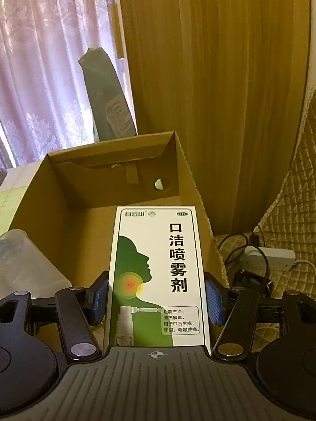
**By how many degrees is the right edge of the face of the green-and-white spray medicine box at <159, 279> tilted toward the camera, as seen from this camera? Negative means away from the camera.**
-1

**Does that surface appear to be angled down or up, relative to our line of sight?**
up

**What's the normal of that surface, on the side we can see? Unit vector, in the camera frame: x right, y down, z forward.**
(0.01, -0.63, -0.78)

